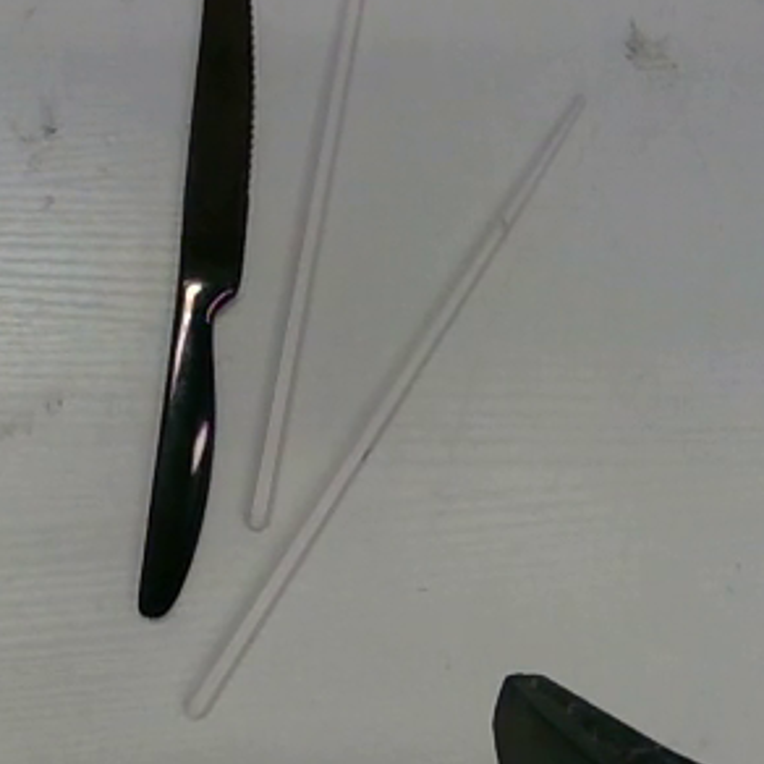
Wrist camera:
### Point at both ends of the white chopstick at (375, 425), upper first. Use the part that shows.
(581, 96) and (191, 717)

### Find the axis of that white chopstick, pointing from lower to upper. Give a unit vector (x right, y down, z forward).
x=0.51, y=-0.81, z=0.27

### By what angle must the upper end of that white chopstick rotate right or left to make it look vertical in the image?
Turn it left by 32 degrees

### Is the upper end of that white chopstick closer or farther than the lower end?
Farther

